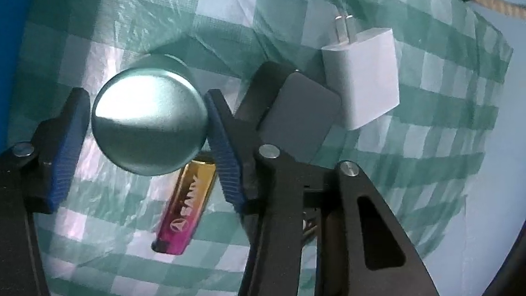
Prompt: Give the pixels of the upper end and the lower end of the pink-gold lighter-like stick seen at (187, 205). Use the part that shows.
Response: (208, 153) and (164, 255)

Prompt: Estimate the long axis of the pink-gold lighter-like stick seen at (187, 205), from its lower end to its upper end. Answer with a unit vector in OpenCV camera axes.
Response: [0.32, -0.91, -0.27]

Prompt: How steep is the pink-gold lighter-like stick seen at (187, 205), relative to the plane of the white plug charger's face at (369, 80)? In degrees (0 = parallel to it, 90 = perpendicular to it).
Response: 1°

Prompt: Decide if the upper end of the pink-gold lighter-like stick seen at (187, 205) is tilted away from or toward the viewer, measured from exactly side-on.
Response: toward

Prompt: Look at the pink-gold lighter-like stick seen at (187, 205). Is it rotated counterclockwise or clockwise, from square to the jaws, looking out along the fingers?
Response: CW

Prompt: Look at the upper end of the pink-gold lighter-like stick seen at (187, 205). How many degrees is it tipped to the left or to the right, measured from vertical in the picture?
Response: right by 23°

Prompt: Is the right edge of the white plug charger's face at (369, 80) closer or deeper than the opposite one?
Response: deeper

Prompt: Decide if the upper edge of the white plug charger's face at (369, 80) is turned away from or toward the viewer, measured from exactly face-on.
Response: toward

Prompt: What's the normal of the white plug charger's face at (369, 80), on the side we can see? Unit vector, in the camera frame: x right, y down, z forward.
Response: [0.32, 0.39, -0.87]

